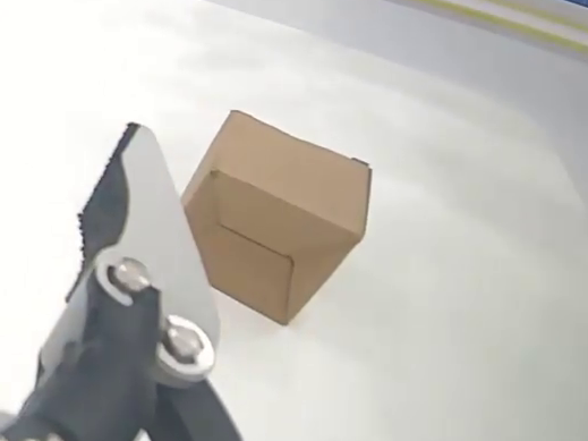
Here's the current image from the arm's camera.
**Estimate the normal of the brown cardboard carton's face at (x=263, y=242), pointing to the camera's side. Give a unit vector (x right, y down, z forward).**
[-0.13, 0.51, -0.85]

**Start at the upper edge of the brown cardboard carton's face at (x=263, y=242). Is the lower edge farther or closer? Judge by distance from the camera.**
farther

